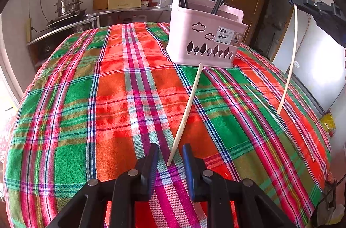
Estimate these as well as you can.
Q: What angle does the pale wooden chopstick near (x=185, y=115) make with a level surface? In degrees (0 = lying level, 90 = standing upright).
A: 2°
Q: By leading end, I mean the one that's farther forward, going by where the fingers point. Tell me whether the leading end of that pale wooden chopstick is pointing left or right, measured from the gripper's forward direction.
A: Right
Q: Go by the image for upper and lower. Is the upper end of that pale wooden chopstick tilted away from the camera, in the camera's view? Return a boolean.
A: True
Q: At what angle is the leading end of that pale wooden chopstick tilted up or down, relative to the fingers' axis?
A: Up by 35°
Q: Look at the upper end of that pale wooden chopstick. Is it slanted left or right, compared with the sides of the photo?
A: Right
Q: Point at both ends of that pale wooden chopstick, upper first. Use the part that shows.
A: (x=201, y=63) and (x=168, y=166)
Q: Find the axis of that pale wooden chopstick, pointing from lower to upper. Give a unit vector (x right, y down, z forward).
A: [0.30, -0.74, 0.61]
